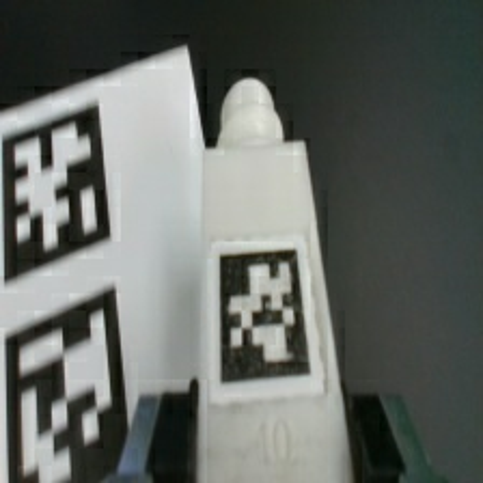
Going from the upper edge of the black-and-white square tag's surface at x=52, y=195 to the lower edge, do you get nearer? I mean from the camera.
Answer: Yes.
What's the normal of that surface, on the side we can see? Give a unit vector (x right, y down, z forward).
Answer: [0.03, -0.42, -0.91]
